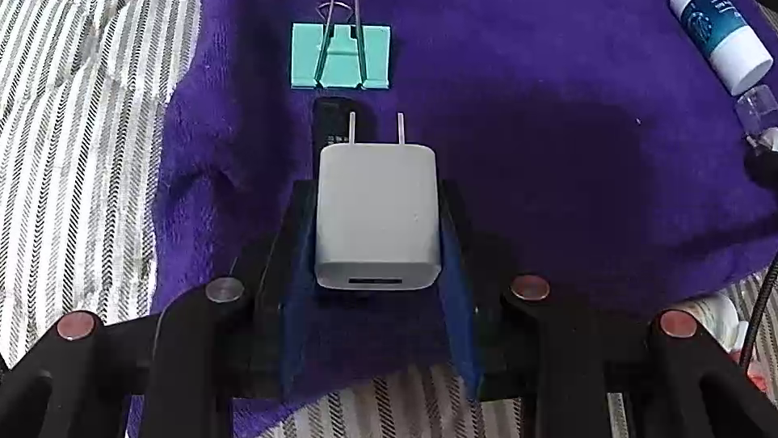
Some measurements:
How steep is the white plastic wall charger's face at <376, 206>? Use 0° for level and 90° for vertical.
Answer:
8 deg
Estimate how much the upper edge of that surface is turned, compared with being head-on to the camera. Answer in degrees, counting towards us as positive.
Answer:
-17
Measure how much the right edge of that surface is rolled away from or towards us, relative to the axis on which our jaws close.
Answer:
1 deg away
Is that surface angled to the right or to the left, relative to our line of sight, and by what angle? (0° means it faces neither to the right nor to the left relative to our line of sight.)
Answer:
2 deg right
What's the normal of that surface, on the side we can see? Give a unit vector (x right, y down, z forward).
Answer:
[0.06, -0.26, -0.96]
